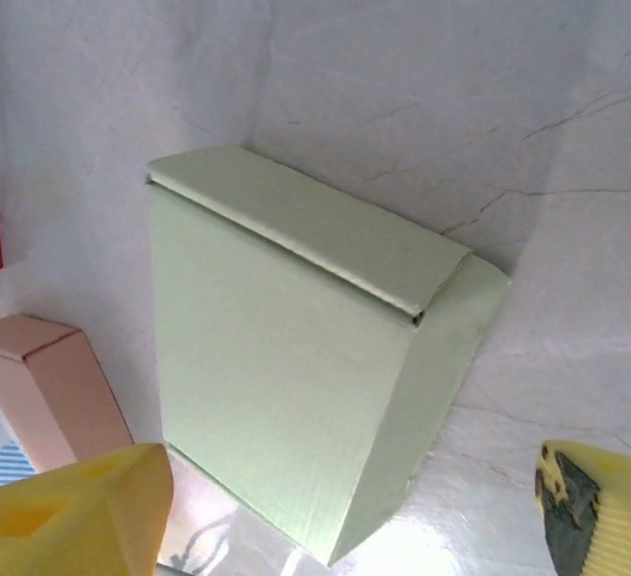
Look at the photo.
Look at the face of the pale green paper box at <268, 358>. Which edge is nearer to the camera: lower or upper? upper
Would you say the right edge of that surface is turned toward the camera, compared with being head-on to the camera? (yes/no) yes
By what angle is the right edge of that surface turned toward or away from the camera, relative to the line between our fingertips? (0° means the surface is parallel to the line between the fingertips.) toward by 32 degrees
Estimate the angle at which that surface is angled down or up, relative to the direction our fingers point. down by 3 degrees
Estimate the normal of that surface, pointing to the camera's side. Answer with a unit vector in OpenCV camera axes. (-0.58, 0.41, -0.70)
